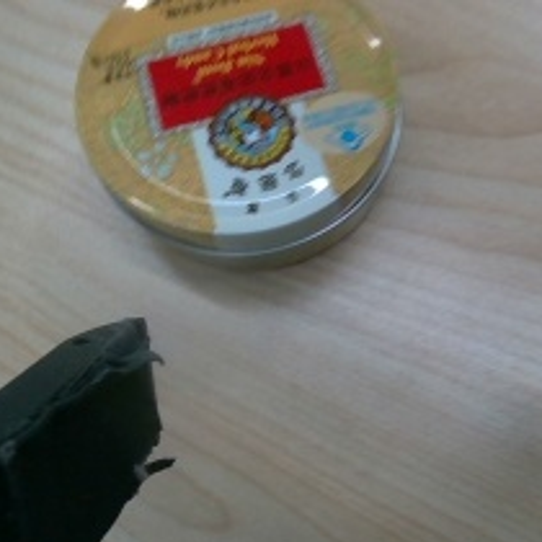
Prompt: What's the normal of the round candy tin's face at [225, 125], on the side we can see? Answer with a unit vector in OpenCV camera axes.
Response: x=-0.15, y=-0.32, z=-0.94

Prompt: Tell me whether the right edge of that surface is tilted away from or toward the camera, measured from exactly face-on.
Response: Toward

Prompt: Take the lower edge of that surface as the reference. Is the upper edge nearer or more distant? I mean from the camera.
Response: More distant

